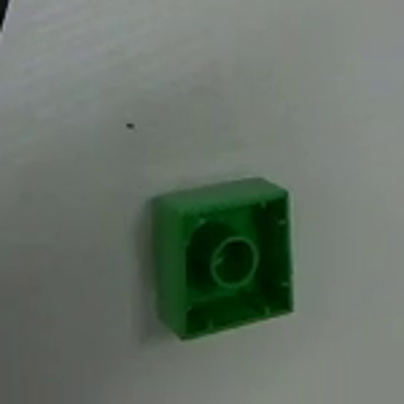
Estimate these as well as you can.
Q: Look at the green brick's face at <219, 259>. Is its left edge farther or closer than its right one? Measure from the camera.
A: closer
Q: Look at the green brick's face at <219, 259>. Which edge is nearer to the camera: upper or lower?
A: the upper edge
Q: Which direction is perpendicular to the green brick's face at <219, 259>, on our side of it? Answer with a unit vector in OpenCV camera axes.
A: (0.43, 0.25, -0.87)
